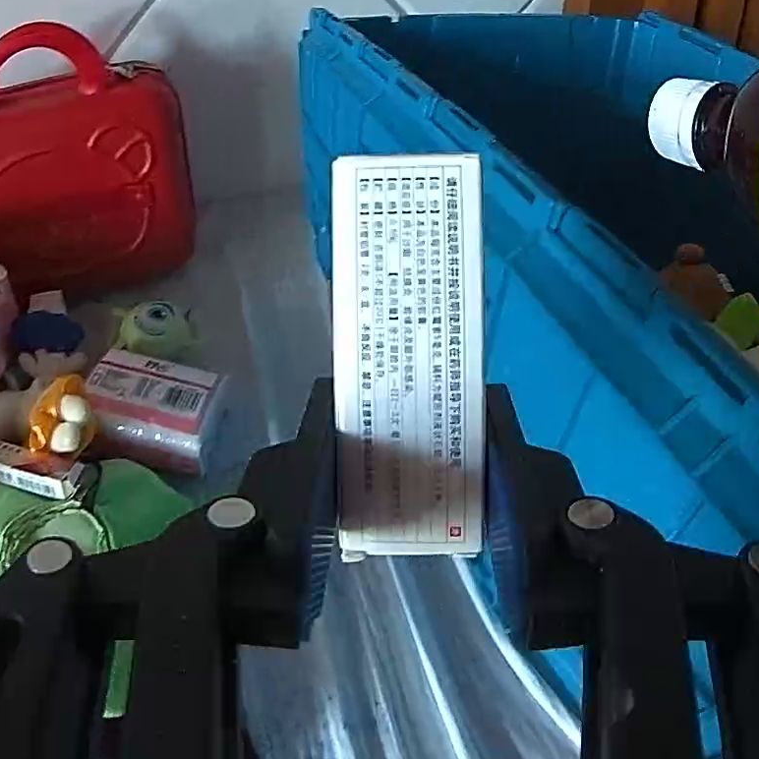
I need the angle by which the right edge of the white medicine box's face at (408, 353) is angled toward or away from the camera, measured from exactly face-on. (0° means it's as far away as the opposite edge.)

3 degrees toward

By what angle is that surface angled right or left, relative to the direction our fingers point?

5 degrees left

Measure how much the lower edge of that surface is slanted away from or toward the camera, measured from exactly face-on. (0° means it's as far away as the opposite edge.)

2 degrees away

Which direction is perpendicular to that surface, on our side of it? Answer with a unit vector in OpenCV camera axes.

[-0.10, 0.08, -0.99]

